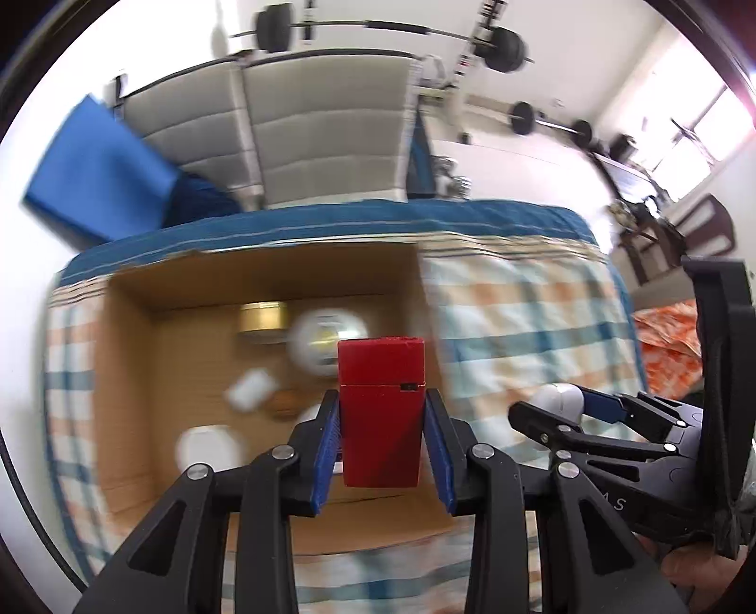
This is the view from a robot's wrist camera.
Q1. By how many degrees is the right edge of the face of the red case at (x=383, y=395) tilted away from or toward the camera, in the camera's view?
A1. 0°.

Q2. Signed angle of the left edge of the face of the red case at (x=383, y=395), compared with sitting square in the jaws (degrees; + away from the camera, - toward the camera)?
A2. 1

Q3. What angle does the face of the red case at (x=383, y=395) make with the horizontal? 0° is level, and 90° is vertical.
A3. 23°.

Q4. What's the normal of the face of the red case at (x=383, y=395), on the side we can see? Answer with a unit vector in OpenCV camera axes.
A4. (-0.02, 0.02, -1.00)

